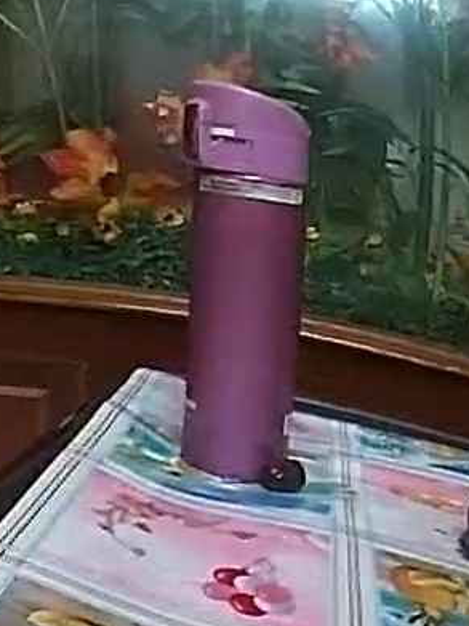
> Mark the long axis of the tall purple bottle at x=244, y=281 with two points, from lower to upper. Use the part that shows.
x=231, y=482 and x=244, y=84
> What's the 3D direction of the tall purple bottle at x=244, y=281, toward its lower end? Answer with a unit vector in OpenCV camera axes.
(-0.09, 0.99, 0.14)
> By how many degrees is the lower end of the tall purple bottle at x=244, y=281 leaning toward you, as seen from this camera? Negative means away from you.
-6
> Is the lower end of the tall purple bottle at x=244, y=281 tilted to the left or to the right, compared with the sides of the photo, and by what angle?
To the left by 2°
